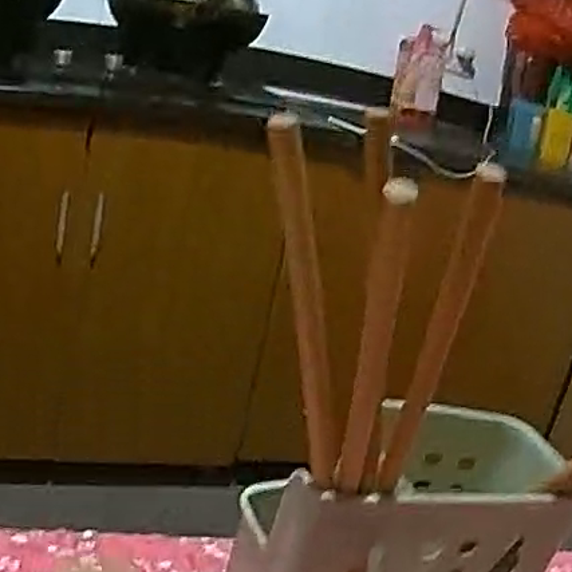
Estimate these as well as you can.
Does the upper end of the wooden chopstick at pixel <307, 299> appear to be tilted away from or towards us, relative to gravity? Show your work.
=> Ends: upper <281, 113>; lower <324, 488>
Axis, lower to upper (right, down, forward): [-0.10, -0.83, -0.55]
Up: [0.23, -0.93, -0.28]
Result: towards
